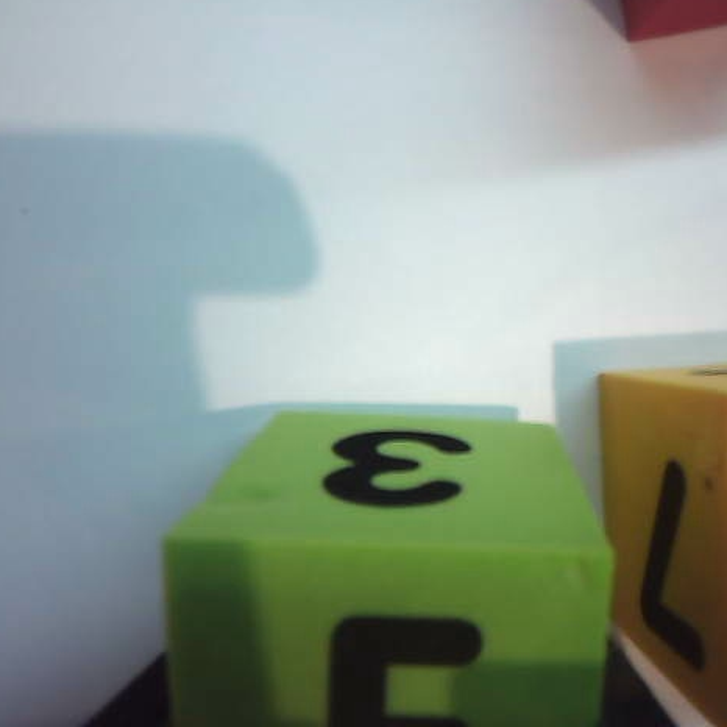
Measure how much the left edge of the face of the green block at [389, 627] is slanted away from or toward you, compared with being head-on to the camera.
away from me by 4 degrees
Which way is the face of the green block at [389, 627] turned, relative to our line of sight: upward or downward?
downward
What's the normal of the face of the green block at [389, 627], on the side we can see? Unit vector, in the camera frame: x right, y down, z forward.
x=-0.10, y=0.19, z=-0.98
